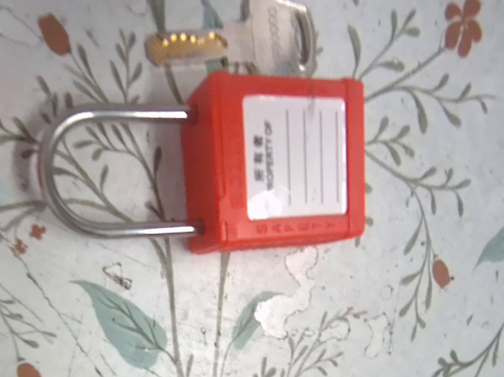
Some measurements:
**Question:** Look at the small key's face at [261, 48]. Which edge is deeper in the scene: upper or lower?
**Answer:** Upper.

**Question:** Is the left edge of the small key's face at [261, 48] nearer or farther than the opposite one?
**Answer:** Nearer.

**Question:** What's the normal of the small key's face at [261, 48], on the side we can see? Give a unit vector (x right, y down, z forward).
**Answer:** x=0.52, y=-0.25, z=-0.82

